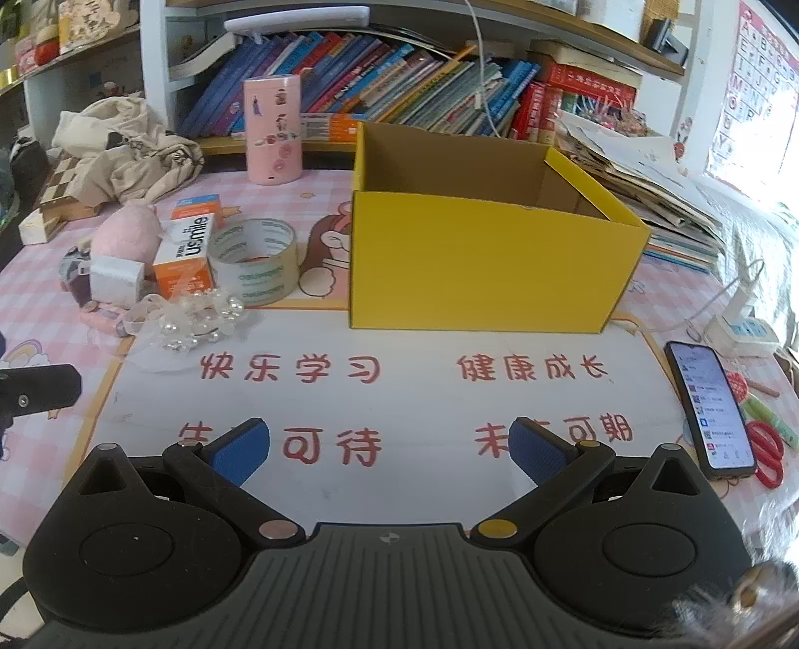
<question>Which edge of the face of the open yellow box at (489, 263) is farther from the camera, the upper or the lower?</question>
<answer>Lower</answer>
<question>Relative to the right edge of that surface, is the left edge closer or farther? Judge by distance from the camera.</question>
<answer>Closer</answer>
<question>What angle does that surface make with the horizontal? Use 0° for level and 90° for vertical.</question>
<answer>89°</answer>
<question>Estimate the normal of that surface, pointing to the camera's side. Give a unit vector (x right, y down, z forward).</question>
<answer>[0.07, 0.70, -0.71]</answer>
